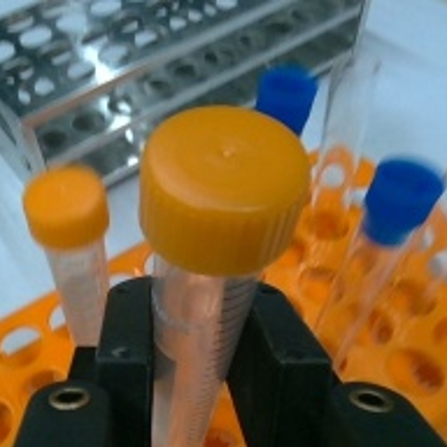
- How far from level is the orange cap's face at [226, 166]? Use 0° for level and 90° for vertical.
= 6 degrees.
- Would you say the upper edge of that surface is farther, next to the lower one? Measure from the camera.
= Yes.
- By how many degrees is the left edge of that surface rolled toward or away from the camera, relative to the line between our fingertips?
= 2 degrees away from the camera.
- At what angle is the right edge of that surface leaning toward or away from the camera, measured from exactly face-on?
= 9 degrees away from the camera.
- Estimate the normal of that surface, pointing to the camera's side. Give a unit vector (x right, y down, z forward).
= (0.11, -0.63, -0.77)
